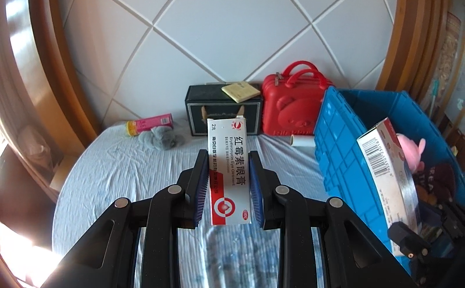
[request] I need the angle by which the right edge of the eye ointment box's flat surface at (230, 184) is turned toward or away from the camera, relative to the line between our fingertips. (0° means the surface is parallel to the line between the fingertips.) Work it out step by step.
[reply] Normal (right, down, forward): [0.03, -0.14, -0.99]
Line between the fingertips: [1.00, 0.00, 0.03]
Result: 0°
